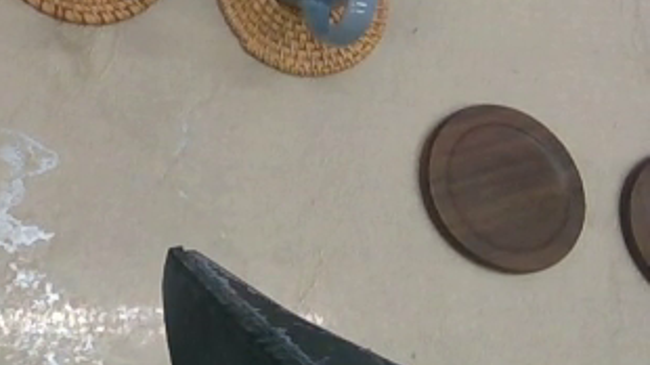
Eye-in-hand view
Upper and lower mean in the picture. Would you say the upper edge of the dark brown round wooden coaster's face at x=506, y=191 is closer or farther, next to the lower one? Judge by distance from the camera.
farther
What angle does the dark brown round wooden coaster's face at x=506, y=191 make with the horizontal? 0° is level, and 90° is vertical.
1 degree
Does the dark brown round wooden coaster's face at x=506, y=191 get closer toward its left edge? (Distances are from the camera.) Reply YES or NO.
YES
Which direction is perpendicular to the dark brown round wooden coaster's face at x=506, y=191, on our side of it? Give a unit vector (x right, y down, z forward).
x=0.47, y=-0.23, z=-0.85
